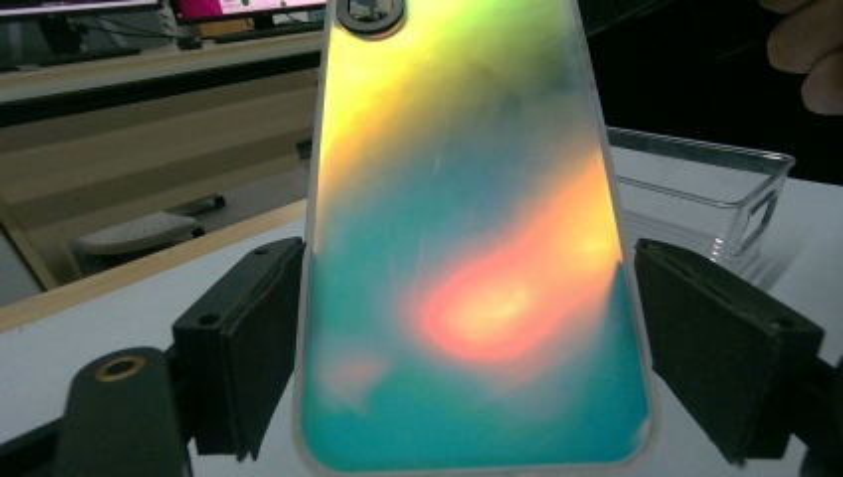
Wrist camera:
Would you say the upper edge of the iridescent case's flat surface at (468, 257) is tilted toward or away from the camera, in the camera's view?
away from the camera
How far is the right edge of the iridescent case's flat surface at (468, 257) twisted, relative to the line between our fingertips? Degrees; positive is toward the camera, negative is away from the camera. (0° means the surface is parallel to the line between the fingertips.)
2
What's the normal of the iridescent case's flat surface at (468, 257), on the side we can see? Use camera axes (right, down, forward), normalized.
x=-0.04, y=-0.26, z=-0.96
